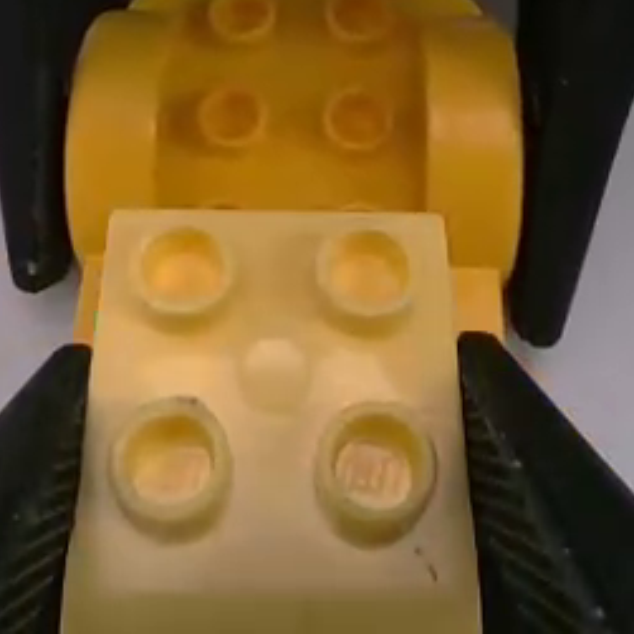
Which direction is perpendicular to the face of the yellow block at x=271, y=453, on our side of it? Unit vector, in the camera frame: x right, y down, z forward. (0.01, -0.33, -0.94)
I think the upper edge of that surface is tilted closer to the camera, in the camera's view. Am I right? no
